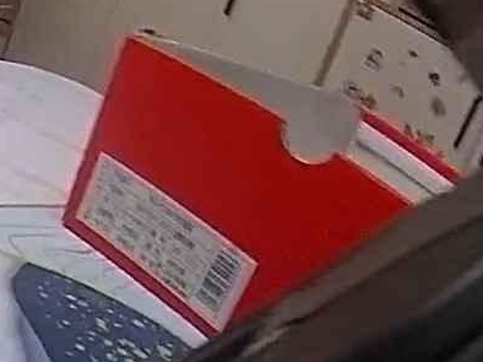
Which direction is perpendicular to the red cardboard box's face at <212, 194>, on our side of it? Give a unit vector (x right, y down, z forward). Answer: x=-0.50, y=-0.04, z=-0.86
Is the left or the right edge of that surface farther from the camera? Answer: the left edge
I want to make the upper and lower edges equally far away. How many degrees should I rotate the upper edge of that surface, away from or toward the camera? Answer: turn it 1° toward the camera
